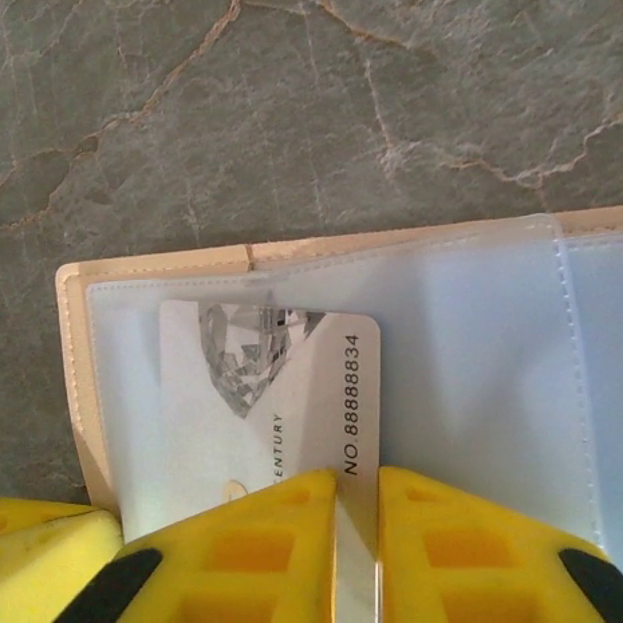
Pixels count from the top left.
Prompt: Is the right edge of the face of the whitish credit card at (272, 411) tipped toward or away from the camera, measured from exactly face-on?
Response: toward the camera

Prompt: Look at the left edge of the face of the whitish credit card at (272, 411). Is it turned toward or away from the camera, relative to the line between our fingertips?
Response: away from the camera

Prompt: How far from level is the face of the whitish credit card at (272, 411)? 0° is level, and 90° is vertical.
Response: 4 deg

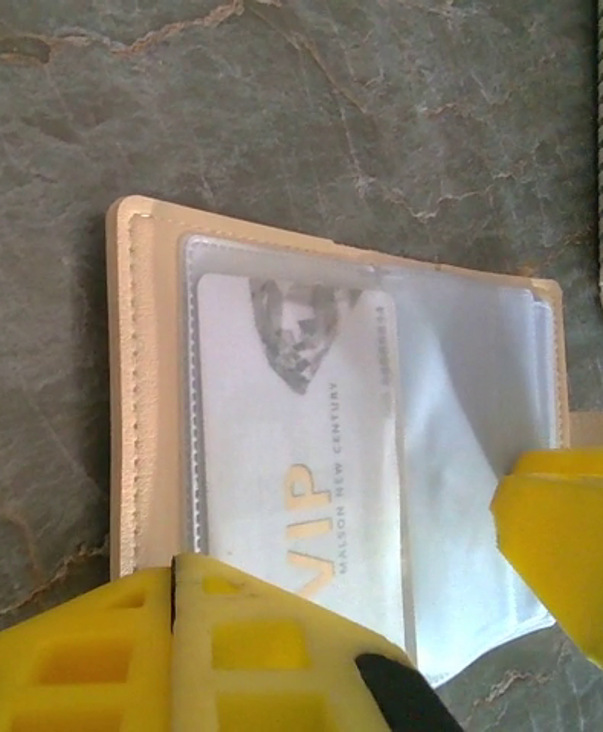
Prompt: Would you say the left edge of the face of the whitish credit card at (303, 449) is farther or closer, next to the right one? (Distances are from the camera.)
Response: closer

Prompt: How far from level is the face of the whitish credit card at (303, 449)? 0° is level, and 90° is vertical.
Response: 1 deg

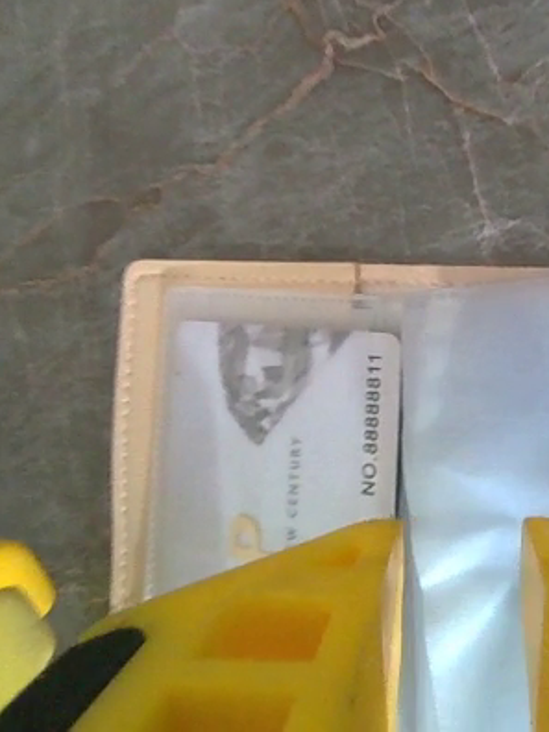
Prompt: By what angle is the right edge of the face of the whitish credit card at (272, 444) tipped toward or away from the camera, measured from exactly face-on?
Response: toward the camera by 40 deg

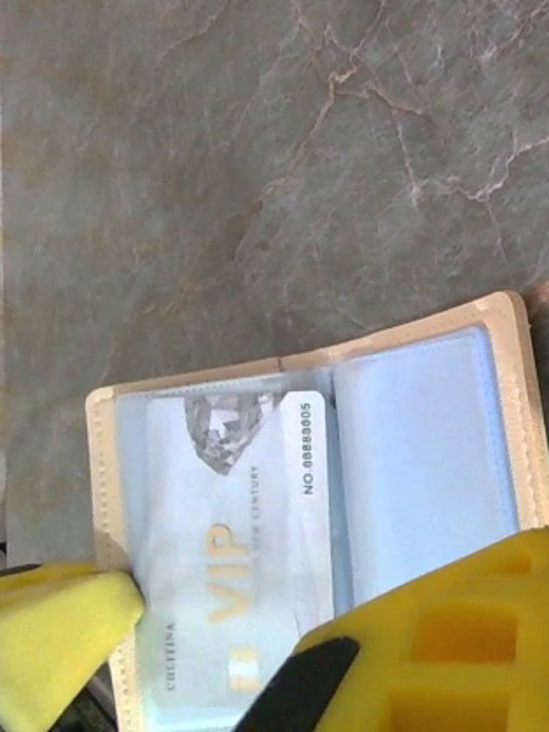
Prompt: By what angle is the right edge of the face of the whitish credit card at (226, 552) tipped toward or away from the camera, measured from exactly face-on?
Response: toward the camera by 37 deg

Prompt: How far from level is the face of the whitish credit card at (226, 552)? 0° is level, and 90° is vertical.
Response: 30 deg

